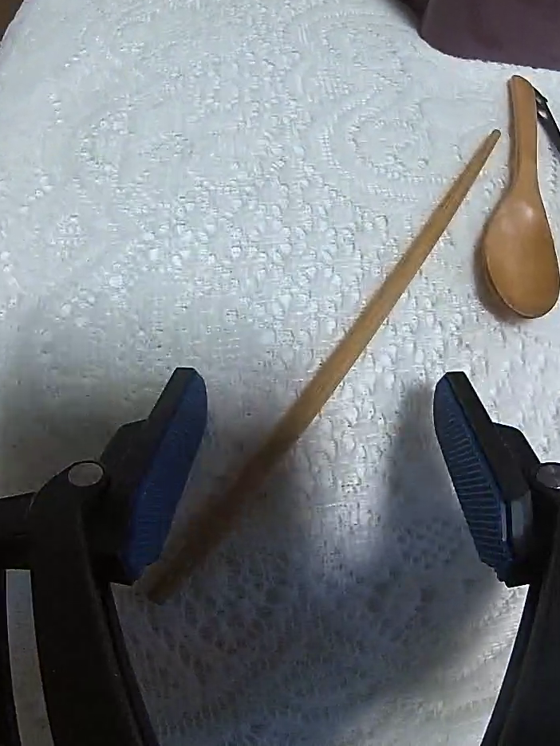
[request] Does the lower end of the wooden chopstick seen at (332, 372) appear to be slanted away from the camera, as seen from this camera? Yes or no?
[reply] No
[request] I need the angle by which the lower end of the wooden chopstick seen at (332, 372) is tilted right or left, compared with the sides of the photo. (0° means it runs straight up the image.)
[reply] 37° left
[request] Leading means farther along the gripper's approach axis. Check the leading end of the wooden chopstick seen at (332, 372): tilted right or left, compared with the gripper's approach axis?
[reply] Right
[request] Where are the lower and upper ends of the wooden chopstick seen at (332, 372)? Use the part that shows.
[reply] (150, 598) and (498, 130)
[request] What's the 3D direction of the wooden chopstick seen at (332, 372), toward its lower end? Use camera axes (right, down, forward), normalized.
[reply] (-0.59, 0.74, -0.31)
